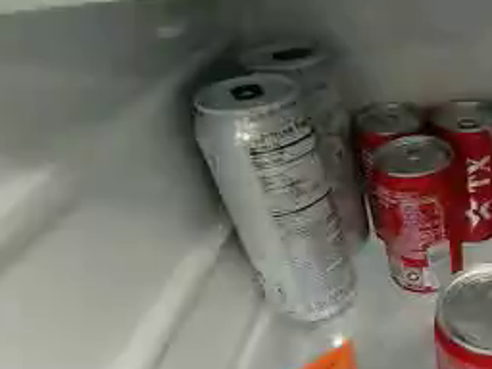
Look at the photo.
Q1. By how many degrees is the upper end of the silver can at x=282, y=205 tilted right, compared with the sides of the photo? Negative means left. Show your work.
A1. Ends: upper x=233, y=78; lower x=324, y=316
Result: -21

